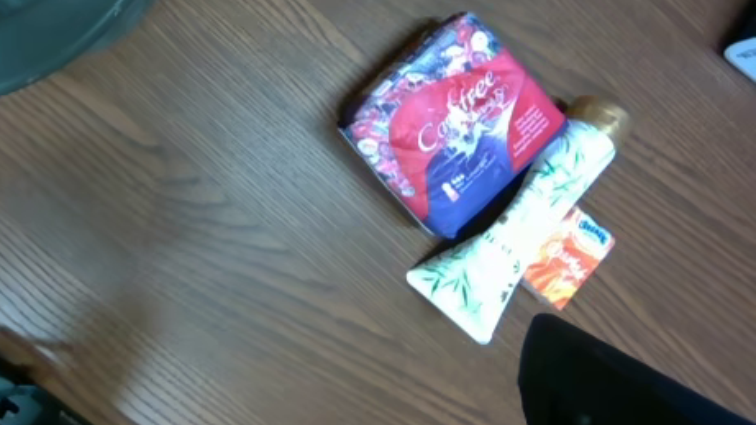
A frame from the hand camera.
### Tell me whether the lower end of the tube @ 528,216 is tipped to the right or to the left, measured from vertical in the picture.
to the left

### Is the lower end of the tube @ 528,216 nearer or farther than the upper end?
nearer

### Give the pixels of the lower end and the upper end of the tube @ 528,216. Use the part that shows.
446,316 and 617,105

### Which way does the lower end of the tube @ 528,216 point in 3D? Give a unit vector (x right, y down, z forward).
x=-0.63, y=0.77, z=-0.13

